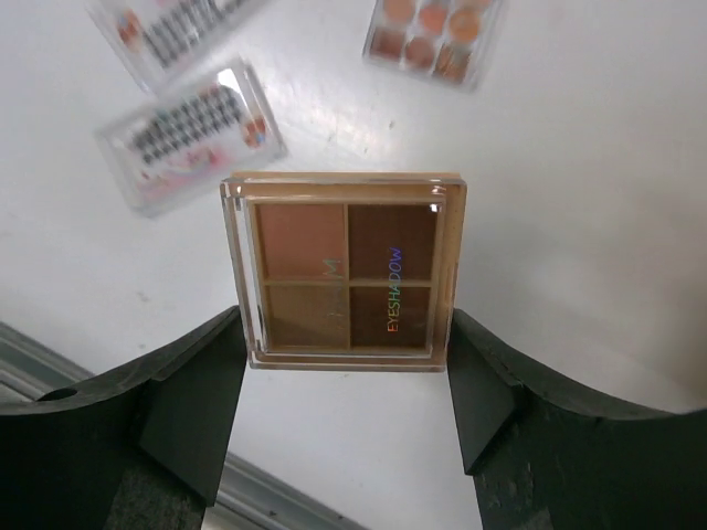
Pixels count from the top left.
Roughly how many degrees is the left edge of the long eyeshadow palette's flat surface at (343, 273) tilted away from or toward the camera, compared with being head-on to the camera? 5° away from the camera
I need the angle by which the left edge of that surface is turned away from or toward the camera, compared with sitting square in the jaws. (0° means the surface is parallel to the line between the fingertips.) 1° away from the camera
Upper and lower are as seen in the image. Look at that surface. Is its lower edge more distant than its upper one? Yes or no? Yes
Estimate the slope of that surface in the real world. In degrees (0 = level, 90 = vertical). 15°
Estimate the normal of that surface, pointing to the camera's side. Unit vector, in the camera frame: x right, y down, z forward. x=-0.05, y=0.45, z=-0.89
